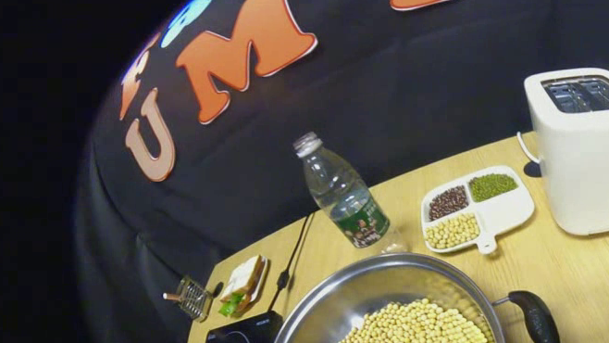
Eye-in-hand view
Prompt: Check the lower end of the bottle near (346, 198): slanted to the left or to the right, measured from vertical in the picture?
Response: Right.

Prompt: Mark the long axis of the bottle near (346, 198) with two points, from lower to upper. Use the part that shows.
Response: (398, 257) and (300, 137)

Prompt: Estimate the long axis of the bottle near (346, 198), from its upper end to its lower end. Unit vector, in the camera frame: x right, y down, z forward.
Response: x=0.60, y=0.80, z=0.06

